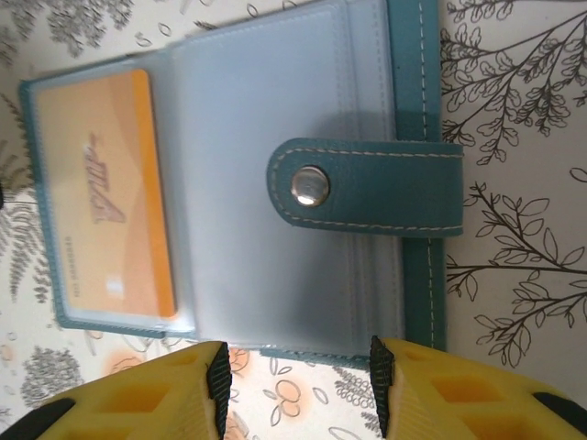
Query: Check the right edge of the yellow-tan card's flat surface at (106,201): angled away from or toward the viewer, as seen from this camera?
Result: Toward.
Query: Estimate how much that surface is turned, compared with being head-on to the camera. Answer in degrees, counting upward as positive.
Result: -9
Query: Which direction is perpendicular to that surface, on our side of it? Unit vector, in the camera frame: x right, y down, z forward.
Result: x=-0.38, y=0.14, z=-0.91
